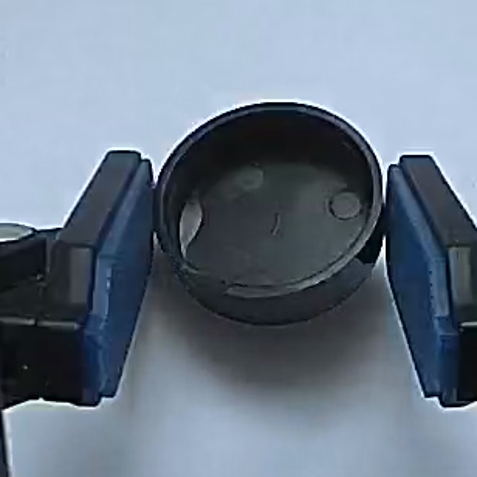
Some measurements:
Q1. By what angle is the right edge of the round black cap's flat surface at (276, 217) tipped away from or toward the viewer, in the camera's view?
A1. 2 degrees toward the viewer

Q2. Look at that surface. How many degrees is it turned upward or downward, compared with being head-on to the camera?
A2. 14 degrees upward

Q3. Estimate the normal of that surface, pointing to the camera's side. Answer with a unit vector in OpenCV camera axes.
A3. [-0.07, -0.22, -0.97]

